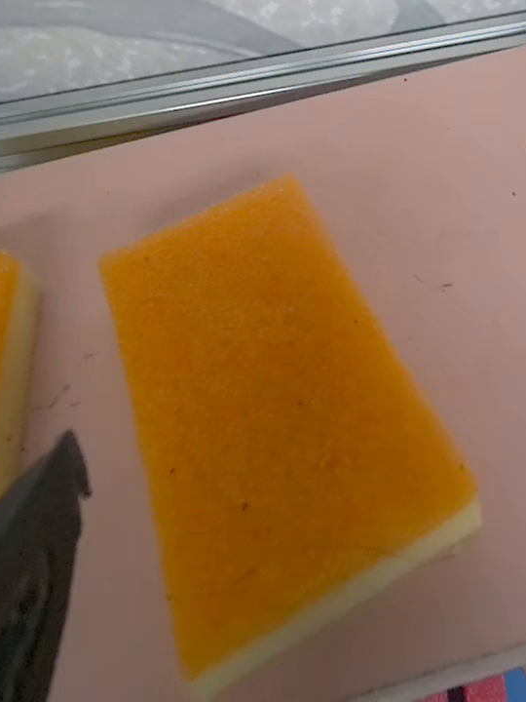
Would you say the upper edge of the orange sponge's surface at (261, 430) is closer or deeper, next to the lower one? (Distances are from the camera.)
Deeper.
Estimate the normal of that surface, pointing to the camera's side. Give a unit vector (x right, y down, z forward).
[-0.24, -0.55, -0.80]
